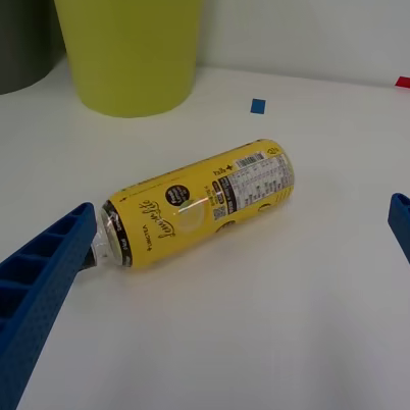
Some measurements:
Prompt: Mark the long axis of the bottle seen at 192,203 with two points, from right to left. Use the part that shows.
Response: 289,160 and 85,250

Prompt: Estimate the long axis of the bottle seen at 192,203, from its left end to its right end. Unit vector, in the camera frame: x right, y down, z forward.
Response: (0.86, -0.37, 0.35)

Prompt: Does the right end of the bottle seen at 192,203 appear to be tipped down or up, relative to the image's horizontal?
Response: up

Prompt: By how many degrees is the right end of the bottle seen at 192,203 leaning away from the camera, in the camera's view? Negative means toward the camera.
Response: 20

